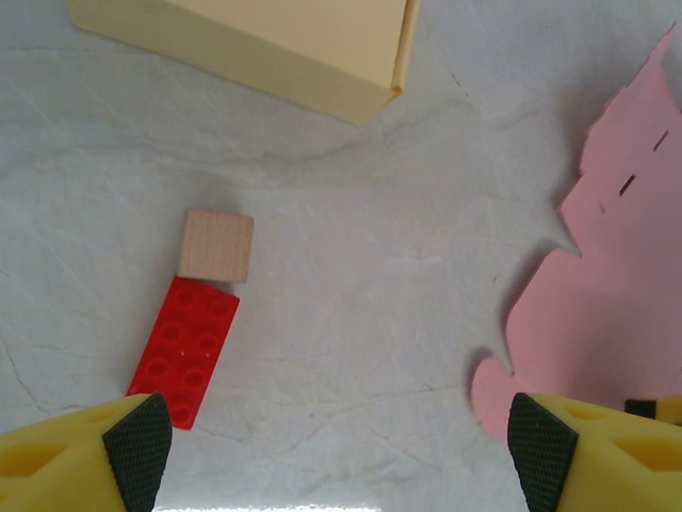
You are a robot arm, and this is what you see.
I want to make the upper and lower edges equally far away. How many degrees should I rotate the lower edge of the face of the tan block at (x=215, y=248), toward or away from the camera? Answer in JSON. {"turn": "away", "degrees": 1}
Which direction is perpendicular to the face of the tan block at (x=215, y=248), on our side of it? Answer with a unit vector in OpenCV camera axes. (0.39, 0.00, -0.92)
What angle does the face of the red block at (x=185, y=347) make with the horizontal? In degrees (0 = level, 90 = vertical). 4 degrees
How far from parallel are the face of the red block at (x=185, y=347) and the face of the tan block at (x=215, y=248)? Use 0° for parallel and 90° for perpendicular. 3 degrees
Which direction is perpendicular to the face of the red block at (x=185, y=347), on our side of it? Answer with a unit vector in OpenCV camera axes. (0.43, 0.01, -0.90)
